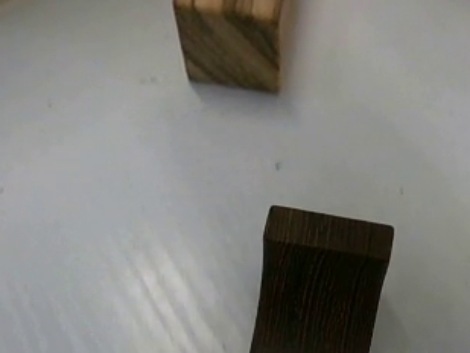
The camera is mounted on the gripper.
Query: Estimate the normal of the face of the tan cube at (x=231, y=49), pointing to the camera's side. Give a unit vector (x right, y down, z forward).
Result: [-0.20, 0.82, -0.53]
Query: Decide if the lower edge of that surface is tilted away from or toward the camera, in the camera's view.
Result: Away.
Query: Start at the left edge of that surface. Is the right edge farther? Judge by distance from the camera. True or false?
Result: False.
